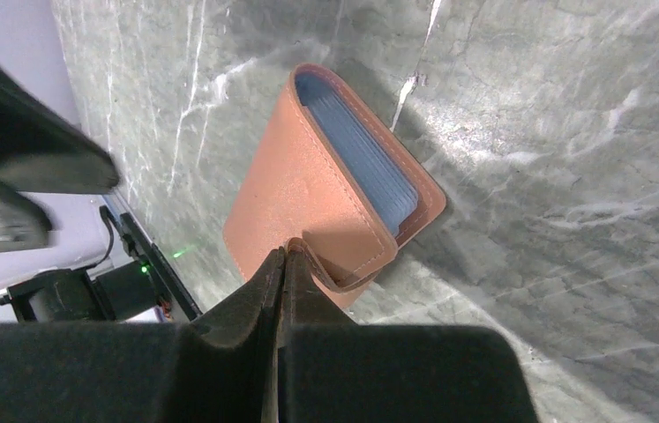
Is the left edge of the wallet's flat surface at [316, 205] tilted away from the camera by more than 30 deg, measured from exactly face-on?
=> yes
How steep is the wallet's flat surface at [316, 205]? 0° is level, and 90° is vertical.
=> 6 deg
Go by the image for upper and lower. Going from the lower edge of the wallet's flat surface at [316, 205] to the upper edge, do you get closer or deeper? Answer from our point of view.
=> closer
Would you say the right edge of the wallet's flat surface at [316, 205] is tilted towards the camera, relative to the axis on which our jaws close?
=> yes
